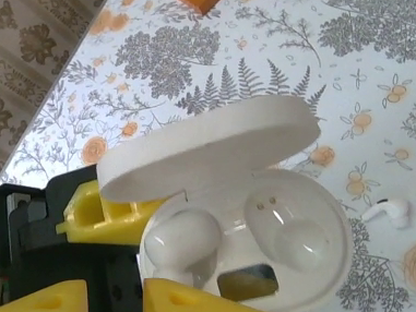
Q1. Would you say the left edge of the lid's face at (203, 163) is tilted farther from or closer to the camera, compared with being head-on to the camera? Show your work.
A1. Normal (right, down, forward): [0.30, 0.88, -0.36]
Result: Closer.

